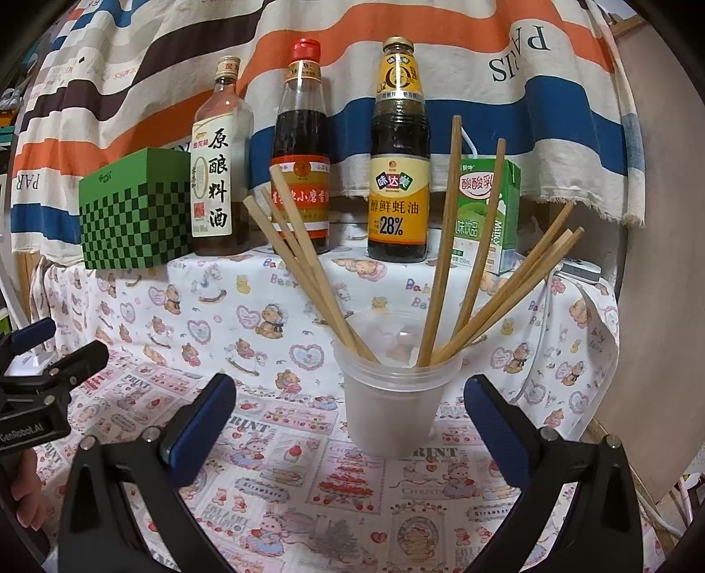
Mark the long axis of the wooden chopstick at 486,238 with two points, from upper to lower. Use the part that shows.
502,138 and 457,335

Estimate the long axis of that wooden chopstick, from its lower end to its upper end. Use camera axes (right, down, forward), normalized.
(0.11, -0.91, -0.40)

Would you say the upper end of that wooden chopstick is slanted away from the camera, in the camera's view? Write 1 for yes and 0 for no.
0

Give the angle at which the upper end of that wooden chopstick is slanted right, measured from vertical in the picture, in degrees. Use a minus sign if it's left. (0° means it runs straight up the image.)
13

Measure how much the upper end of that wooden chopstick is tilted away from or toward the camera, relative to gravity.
6 degrees toward the camera

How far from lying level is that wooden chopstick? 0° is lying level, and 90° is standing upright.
80 degrees

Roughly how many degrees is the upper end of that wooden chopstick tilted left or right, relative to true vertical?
8 degrees right

